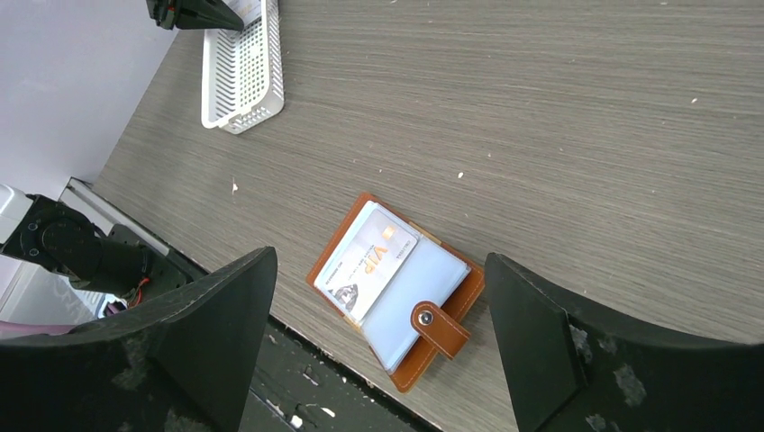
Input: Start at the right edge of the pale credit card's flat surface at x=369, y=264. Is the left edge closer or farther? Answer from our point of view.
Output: Farther
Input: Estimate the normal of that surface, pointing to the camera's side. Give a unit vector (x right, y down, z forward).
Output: x=-0.45, y=-0.29, z=-0.84
